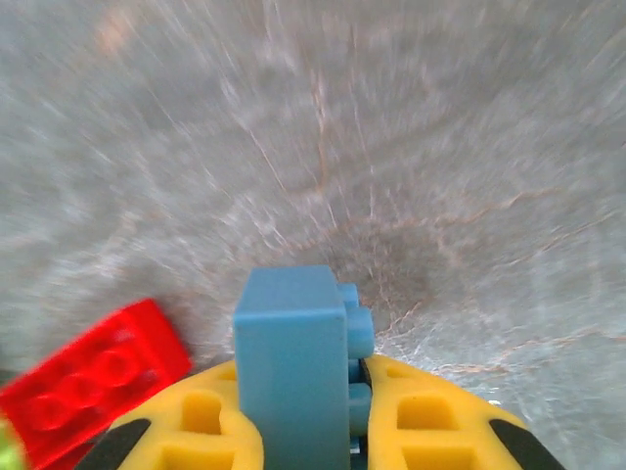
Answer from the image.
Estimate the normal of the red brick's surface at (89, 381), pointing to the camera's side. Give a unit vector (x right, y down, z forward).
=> (-0.14, 0.08, -0.99)
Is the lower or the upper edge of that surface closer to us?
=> Upper.
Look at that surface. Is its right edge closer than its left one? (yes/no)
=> Yes.
